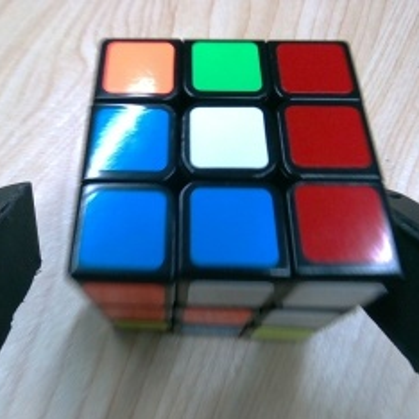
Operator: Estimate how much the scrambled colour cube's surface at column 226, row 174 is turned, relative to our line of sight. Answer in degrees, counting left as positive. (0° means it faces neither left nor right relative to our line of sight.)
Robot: -9
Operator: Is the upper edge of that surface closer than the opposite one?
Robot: No
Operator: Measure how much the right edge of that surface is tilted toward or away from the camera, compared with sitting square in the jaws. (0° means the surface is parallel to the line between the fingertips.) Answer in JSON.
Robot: {"direction": "toward", "degrees": 1}
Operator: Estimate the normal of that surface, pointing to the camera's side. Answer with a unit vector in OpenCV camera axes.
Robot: (0.11, -0.39, -0.91)
